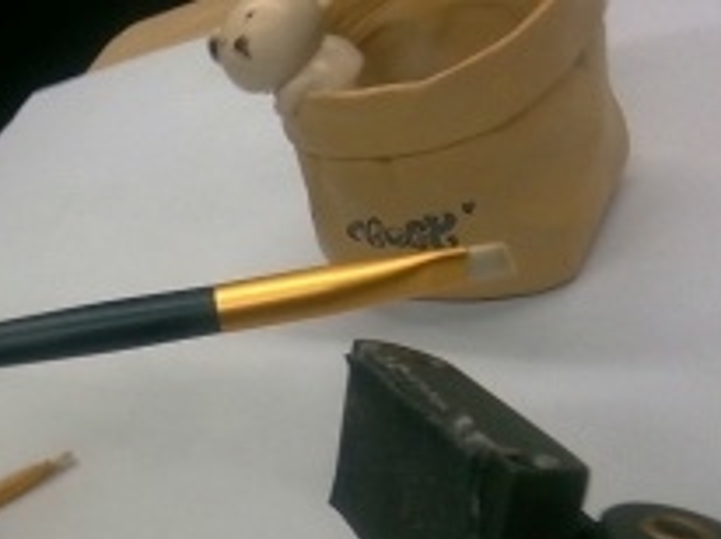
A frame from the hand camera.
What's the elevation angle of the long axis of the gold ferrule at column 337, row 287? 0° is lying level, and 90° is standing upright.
26°.

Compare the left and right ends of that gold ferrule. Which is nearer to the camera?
Left.

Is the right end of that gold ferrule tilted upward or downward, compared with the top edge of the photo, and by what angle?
Up by 11°.

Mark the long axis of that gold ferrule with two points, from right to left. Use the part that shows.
column 468, row 262 and column 218, row 310

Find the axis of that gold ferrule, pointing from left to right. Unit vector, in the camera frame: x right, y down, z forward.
x=0.92, y=-0.16, z=0.36

